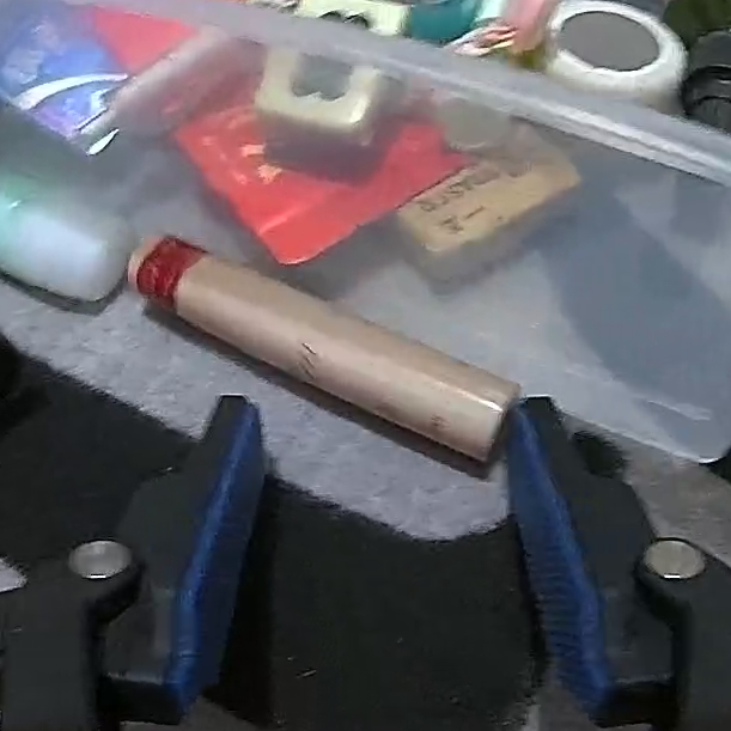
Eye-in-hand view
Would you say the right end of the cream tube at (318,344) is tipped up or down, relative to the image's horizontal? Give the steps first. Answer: Ends: right (503,430); left (136,252)
Result: down
